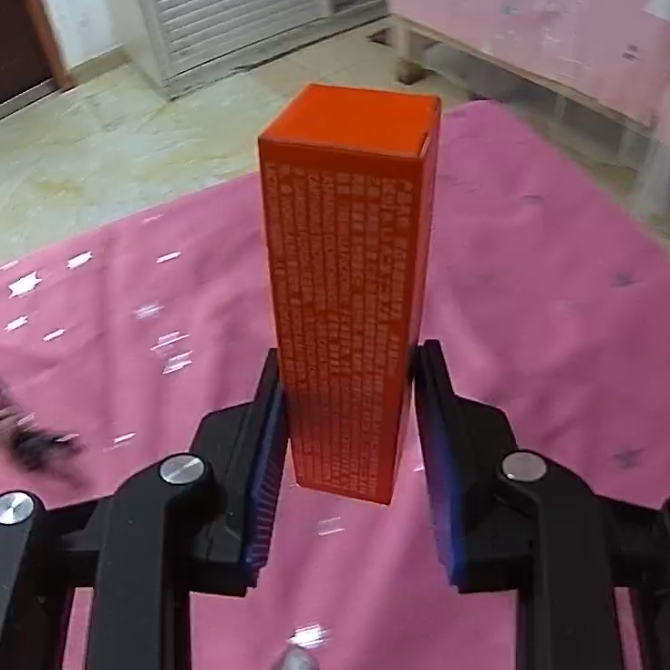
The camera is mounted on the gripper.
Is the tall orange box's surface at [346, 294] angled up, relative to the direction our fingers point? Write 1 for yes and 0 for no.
0
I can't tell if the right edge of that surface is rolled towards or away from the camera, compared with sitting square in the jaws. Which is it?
Towards.
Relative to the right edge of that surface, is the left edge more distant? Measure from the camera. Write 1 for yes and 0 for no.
1
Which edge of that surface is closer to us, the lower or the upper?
Upper.
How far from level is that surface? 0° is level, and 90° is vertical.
79°.
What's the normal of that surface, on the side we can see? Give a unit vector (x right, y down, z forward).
[-0.27, 0.67, -0.69]
